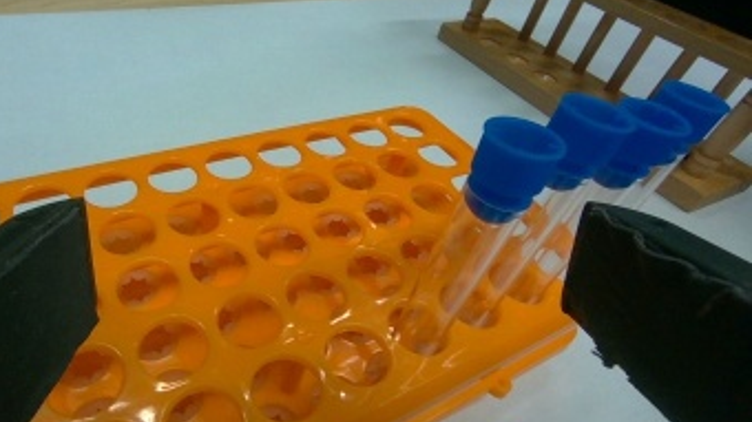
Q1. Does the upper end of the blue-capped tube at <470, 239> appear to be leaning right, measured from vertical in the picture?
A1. yes

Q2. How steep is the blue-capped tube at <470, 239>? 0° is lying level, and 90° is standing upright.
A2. 85°

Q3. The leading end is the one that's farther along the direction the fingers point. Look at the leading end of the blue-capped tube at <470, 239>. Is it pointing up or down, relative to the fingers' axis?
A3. down

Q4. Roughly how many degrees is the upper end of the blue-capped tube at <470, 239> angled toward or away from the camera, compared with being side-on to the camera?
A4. toward by 49°

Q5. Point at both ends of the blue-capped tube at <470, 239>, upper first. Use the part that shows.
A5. <536, 125> and <407, 348>

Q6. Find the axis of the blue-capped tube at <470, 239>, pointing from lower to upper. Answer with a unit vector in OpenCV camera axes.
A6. [0.21, -0.66, -0.72]

